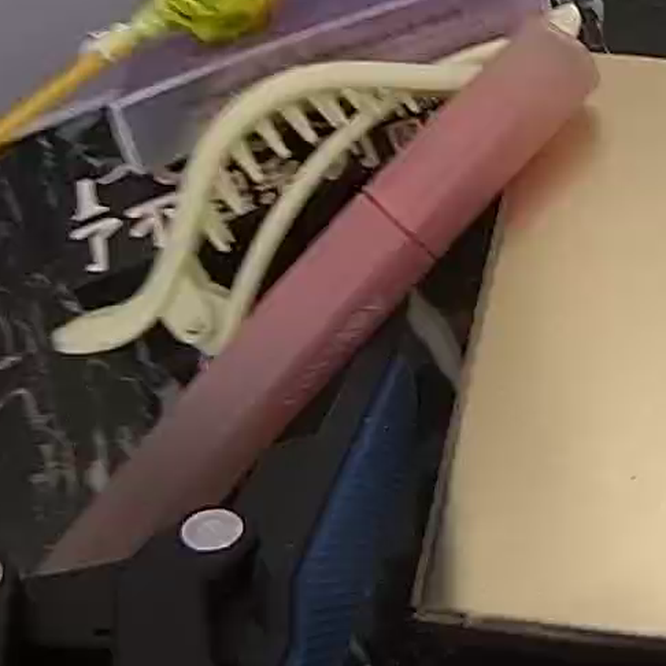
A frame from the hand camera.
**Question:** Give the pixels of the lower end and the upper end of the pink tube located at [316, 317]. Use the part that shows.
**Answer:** [70, 593] and [577, 44]

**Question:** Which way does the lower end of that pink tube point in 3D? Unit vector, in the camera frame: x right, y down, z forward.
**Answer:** [-0.68, 0.72, 0.13]

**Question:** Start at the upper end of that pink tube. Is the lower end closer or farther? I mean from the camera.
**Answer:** farther

